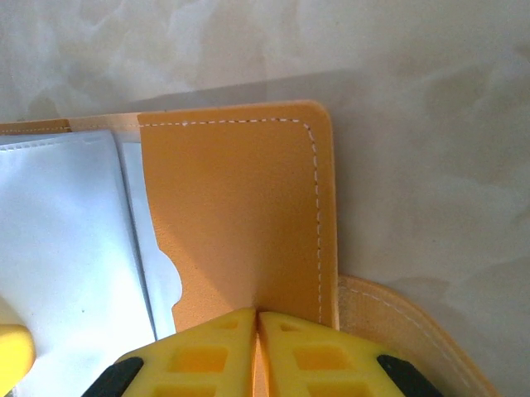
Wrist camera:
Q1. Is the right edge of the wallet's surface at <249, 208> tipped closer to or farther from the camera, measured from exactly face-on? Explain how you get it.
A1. Normal (right, down, forward): (-0.52, 0.27, -0.81)
Result: closer

